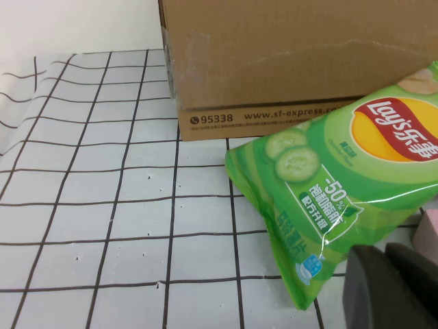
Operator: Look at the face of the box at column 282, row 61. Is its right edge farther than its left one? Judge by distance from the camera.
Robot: Yes.
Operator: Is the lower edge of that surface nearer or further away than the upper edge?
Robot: Further away.
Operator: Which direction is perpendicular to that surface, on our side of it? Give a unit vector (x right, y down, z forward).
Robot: (0.07, 0.70, -0.71)
